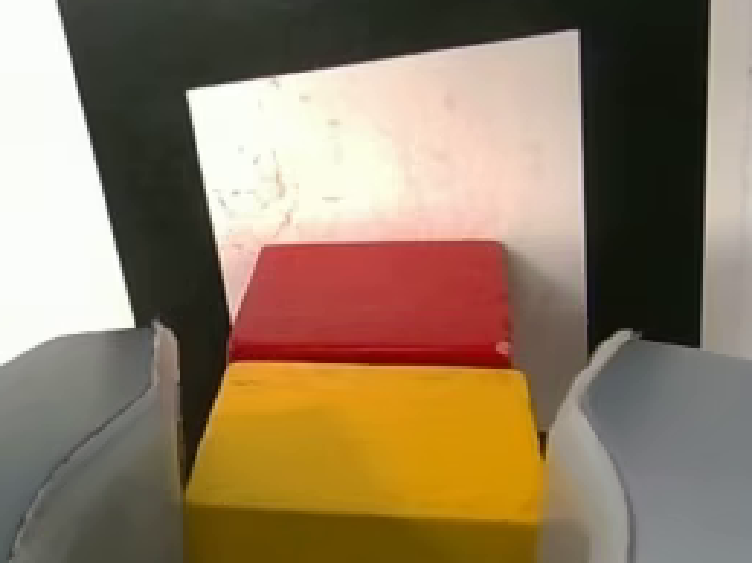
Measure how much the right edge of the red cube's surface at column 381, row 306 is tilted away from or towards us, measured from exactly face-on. 3° towards us
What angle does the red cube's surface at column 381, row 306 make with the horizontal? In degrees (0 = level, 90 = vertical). 88°
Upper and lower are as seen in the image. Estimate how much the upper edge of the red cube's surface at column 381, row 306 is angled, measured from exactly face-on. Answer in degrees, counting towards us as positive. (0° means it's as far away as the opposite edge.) -67
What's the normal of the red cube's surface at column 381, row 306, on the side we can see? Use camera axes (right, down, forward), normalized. (-0.02, -0.93, -0.37)
